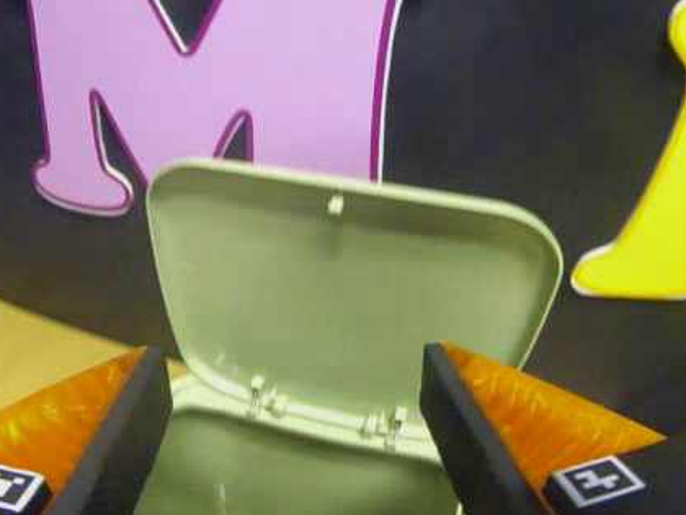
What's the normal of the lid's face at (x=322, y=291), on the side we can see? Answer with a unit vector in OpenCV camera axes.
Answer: (-0.29, 0.61, -0.73)
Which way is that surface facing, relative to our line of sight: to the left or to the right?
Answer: To the left
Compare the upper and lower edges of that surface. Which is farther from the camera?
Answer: The lower edge
